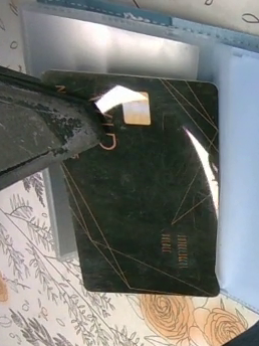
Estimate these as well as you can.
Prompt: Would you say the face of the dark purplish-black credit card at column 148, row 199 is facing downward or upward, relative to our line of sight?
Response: Down.

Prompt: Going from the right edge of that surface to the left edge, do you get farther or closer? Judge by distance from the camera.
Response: Farther.

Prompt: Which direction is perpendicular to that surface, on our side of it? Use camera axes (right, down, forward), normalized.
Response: [-0.43, 0.27, -0.86]

